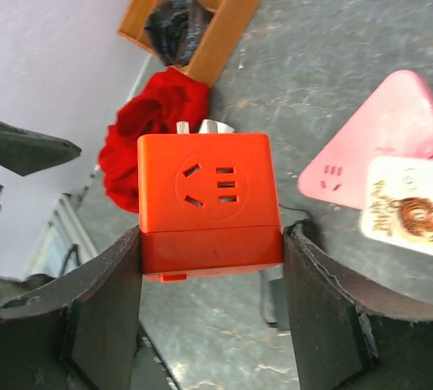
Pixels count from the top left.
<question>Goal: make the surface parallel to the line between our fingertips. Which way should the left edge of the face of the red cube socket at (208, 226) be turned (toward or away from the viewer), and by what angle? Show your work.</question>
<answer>Normal (right, down, forward): (0.14, -0.27, -0.95)
Line between the fingertips: (1.00, 0.00, -0.01)
Result: Turn it away from the viewer by 9 degrees</answer>
